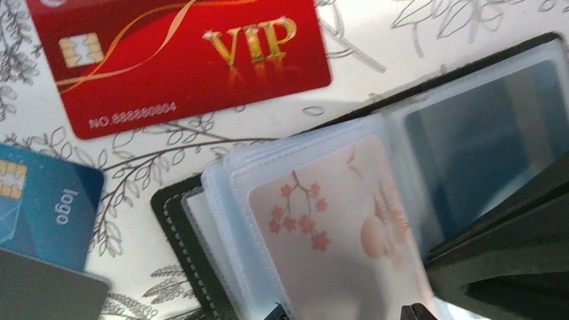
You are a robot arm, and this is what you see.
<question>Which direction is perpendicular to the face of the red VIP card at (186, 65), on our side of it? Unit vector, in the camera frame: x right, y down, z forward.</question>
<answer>(-0.02, 0.03, -1.00)</answer>
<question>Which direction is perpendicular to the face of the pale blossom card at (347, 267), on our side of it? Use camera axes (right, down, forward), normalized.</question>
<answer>(0.48, -0.15, -0.87)</answer>
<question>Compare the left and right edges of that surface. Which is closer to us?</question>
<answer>the left edge</answer>
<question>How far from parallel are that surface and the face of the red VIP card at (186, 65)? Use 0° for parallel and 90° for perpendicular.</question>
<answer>32°</answer>
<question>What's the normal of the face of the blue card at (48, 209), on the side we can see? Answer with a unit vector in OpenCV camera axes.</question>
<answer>(-0.01, 0.04, -1.00)</answer>
